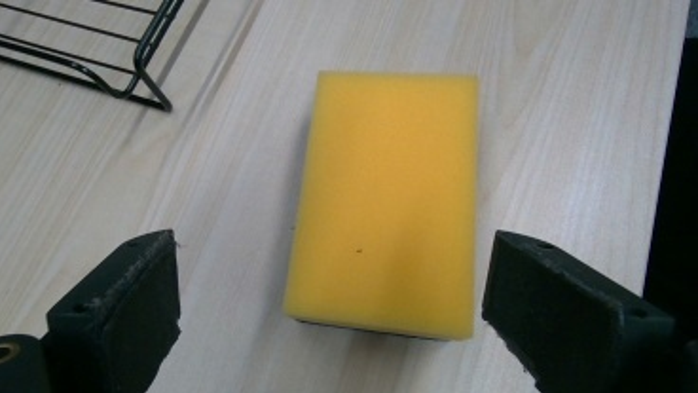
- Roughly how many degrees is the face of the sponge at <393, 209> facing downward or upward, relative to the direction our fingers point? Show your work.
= Normal (right, down, forward): x=-0.01, y=-0.36, z=-0.93
Fingers: x=-0.12, y=-0.23, z=0.97
Result: 34 degrees upward.
